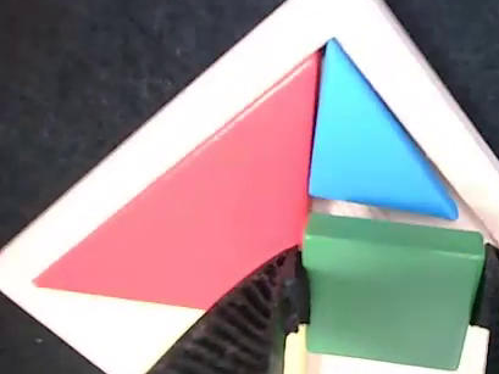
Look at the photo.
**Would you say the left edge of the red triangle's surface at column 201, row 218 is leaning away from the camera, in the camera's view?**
yes

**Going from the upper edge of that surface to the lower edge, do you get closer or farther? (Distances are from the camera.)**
farther

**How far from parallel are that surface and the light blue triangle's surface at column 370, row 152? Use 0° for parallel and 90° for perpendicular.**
3°

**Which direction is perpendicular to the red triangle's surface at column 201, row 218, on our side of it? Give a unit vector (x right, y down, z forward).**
[-0.22, 0.48, -0.85]

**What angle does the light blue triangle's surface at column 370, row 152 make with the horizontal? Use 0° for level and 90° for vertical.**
1°

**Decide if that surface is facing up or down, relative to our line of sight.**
down

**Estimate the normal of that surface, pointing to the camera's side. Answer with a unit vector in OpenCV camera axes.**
[-0.26, 0.46, -0.85]

